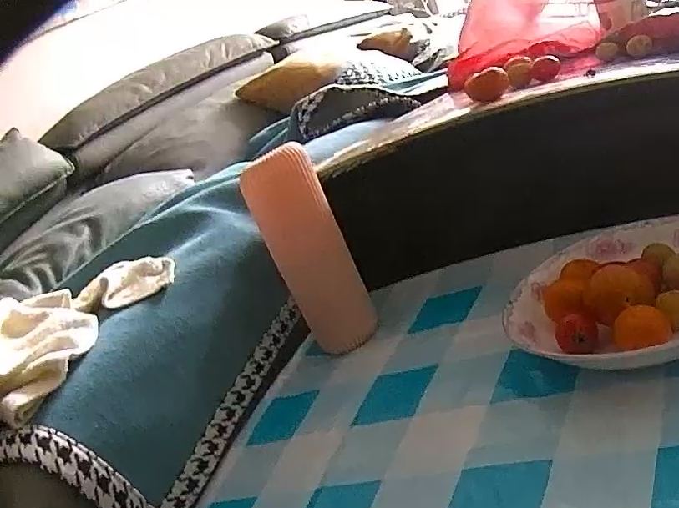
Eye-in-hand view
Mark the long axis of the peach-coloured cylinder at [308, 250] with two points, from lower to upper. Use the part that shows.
[352, 349] and [269, 151]
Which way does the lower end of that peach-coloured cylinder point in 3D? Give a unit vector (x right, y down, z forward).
(0.40, 0.88, 0.27)
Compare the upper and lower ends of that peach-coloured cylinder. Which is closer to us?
upper
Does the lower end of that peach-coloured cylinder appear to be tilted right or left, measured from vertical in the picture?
right
